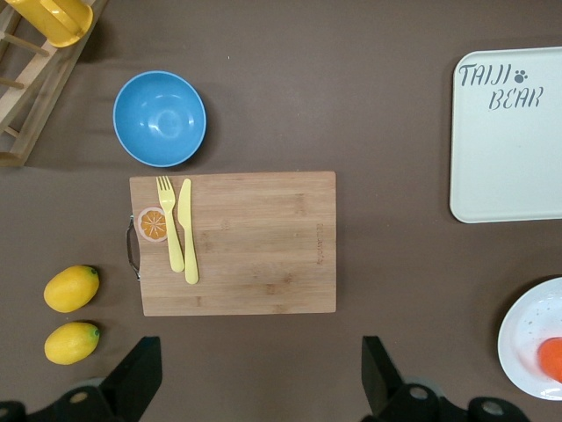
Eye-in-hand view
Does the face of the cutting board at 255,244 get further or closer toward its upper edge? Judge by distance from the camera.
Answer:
Closer
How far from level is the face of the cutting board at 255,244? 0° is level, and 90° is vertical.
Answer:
1°
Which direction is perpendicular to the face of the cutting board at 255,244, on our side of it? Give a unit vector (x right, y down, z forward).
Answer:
(-0.02, 0.15, -0.99)
